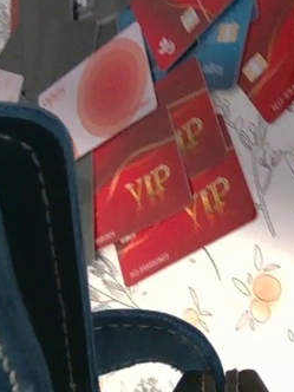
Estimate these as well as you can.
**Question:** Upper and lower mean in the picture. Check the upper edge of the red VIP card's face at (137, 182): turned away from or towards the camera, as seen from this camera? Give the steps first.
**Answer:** Normal (right, down, forward): (-0.67, -0.10, -0.73)
Result: Away

